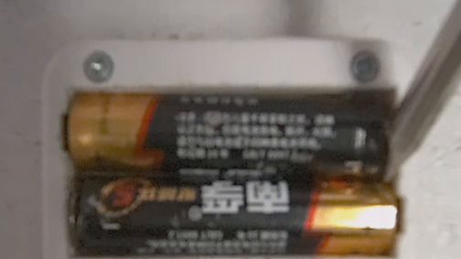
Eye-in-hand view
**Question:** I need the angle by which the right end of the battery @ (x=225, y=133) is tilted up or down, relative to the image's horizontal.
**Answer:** 0 degrees.

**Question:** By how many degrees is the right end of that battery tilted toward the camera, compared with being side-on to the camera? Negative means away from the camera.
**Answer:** -7

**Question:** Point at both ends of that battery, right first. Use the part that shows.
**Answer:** (x=390, y=134) and (x=64, y=133)

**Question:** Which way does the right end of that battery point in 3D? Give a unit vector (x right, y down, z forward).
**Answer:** x=0.99, y=0.00, z=0.13

